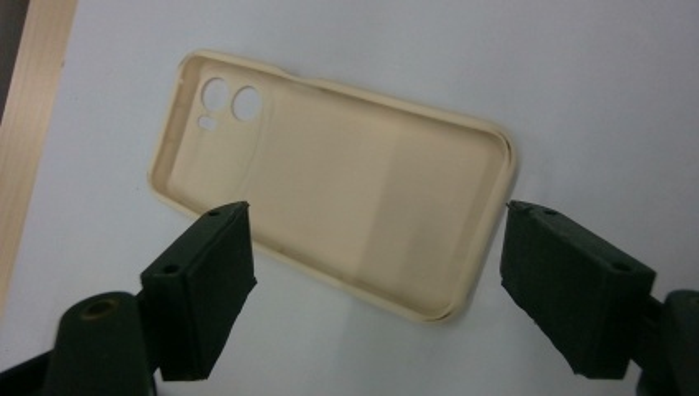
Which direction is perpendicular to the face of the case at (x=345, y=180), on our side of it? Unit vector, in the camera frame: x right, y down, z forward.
x=-0.34, y=-0.04, z=-0.94
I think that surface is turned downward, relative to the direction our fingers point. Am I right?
No.
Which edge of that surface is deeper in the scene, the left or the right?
Left.
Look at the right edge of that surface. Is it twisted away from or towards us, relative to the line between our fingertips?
Towards.
